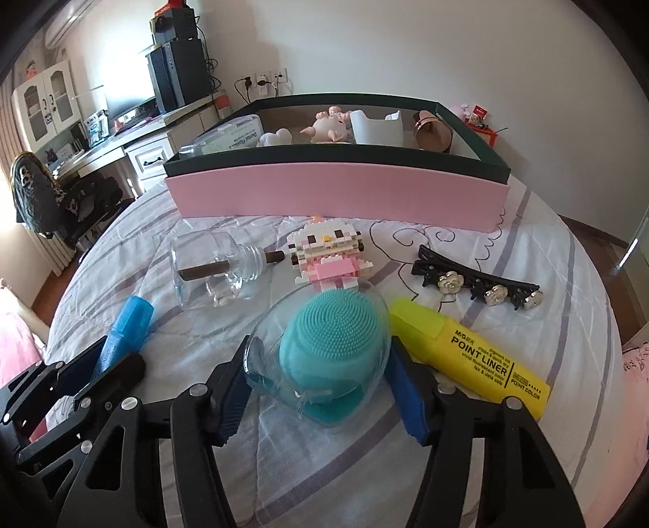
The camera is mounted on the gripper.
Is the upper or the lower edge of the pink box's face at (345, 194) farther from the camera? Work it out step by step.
Normal (right, down, forward): x=-0.15, y=0.73, z=-0.67
Result: The lower edge
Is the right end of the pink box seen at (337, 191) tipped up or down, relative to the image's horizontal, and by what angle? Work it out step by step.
Ends: right (506, 213); left (166, 197)
Result: 3 degrees down
